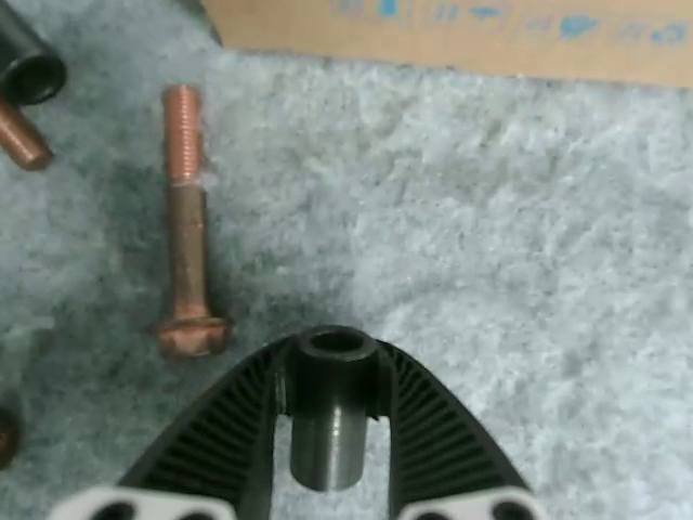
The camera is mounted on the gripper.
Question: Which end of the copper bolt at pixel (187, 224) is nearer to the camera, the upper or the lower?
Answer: Lower.

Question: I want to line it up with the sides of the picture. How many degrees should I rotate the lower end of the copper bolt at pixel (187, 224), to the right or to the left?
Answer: Turn it 2 degrees left.

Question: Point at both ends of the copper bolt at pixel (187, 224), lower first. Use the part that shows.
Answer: (190, 356) and (183, 85)

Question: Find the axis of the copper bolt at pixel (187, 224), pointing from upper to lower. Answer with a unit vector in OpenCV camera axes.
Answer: x=0.07, y=0.99, z=-0.16

